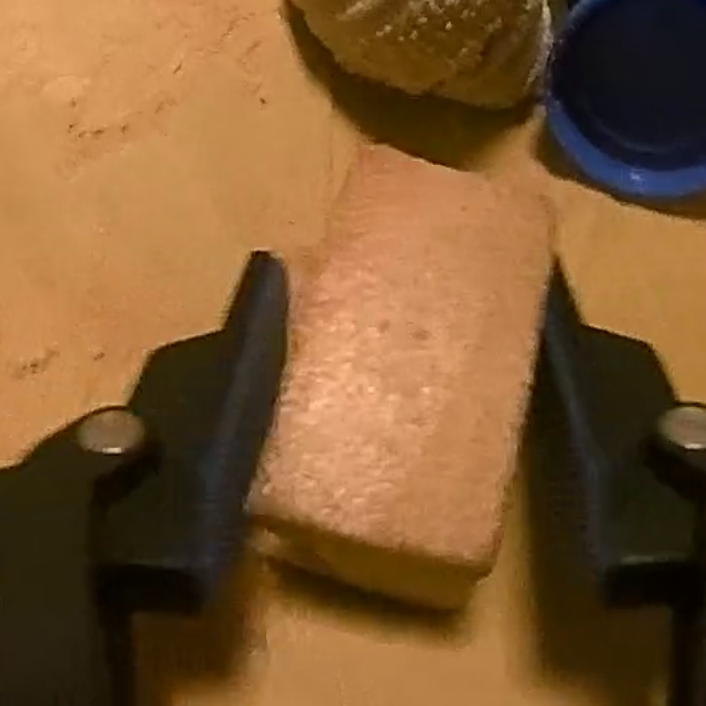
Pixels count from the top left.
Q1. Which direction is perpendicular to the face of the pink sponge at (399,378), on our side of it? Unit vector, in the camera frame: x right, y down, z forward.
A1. x=0.03, y=-0.34, z=-0.94

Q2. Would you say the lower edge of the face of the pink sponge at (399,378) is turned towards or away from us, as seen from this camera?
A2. Towards us.

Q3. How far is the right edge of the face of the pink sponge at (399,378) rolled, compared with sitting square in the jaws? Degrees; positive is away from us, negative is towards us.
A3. 4

